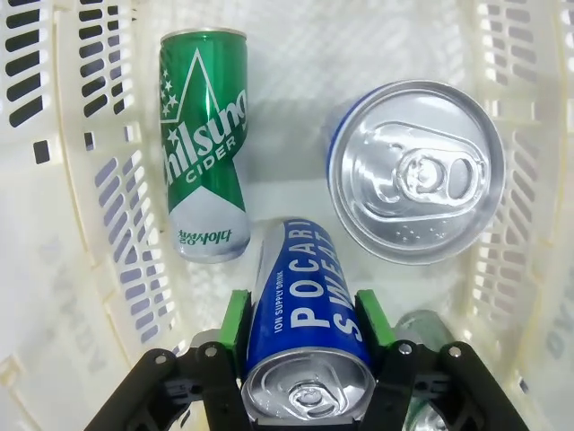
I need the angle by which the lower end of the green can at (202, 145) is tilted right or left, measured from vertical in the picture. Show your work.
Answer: Ends: lower (208, 263); upper (203, 28)
Result: Right by 1 degree
